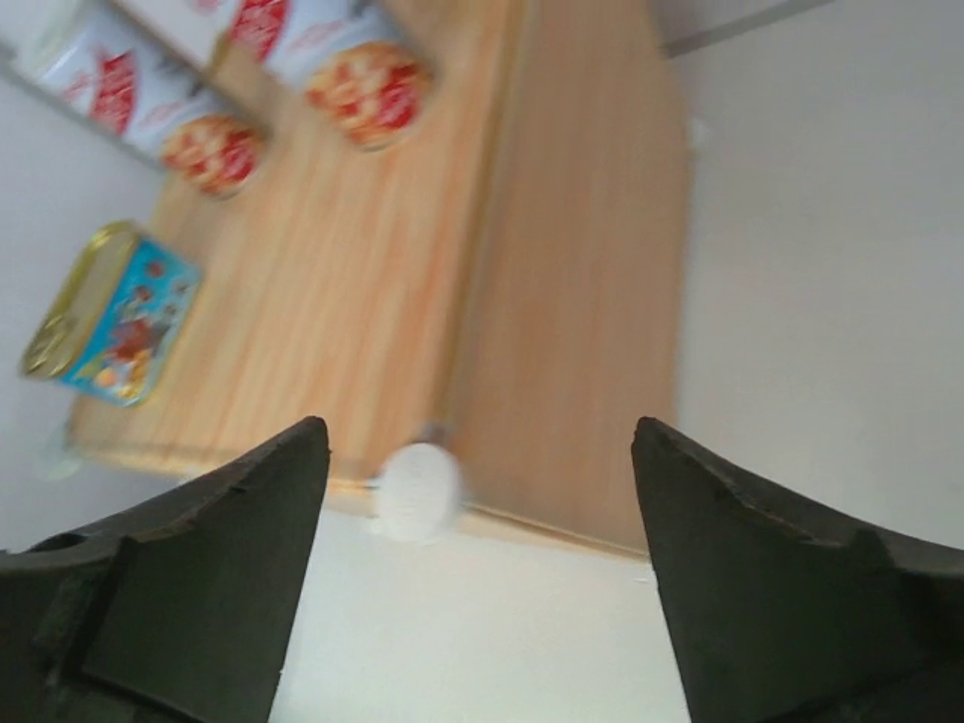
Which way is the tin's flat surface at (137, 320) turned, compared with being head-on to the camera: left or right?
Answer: Right.
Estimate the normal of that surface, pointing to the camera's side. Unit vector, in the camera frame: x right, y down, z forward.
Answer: [0.84, 0.02, -0.55]
